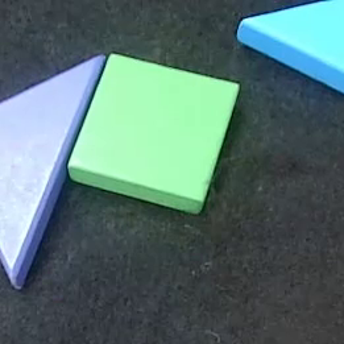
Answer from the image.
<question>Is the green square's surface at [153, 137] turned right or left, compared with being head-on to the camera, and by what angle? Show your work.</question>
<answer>Normal (right, down, forward): [0.07, -0.38, -0.92]
Result: 3 deg right</answer>
